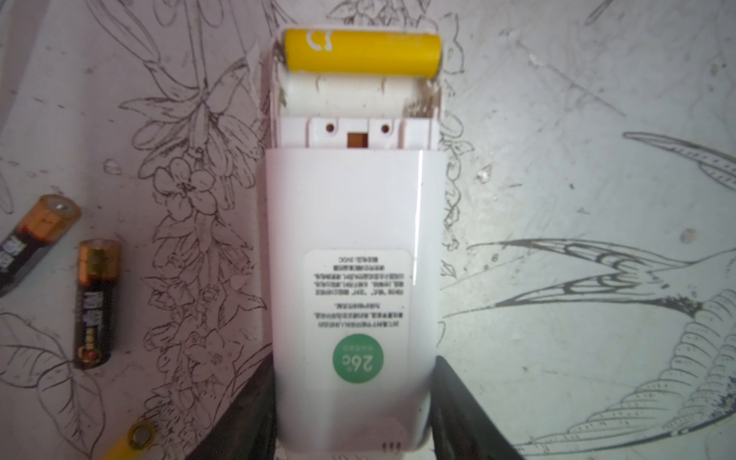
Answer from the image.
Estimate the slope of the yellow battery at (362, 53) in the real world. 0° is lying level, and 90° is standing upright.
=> 3°
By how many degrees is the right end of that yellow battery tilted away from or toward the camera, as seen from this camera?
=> Away by 3°
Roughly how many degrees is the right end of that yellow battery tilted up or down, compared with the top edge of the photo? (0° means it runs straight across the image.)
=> Down by 2°
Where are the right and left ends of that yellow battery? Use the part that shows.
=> (442, 55) and (284, 51)
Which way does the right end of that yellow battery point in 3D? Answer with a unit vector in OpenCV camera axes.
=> x=1.00, y=0.00, z=0.09
